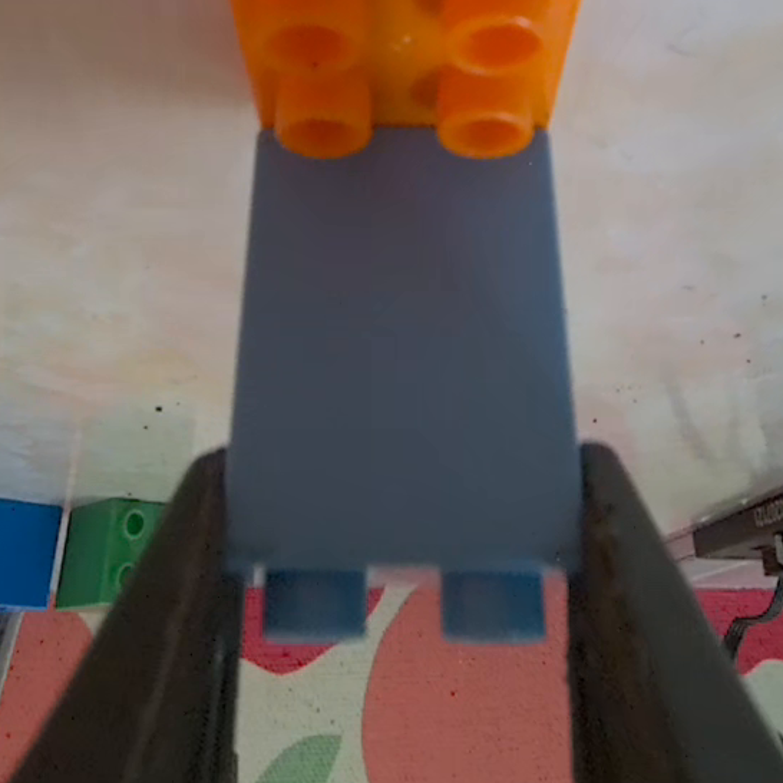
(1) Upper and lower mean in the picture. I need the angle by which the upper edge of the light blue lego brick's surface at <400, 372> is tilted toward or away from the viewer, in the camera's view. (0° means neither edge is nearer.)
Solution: 10° away from the viewer
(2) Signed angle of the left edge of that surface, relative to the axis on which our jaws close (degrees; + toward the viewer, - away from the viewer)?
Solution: 1
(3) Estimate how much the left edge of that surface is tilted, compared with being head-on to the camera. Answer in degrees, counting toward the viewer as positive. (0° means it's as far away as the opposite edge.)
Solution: 1
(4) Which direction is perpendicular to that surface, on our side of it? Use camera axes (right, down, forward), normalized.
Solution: x=0.00, y=-0.16, z=-0.99
